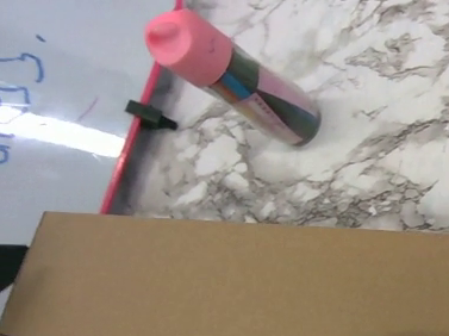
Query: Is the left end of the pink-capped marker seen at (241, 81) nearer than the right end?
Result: Yes.
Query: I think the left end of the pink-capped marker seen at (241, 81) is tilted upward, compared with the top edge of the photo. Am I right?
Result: Yes.
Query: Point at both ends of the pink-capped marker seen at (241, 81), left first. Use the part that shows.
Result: (150, 20) and (316, 132)
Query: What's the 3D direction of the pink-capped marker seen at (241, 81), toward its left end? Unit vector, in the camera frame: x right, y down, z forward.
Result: x=-0.76, y=-0.37, z=-0.54
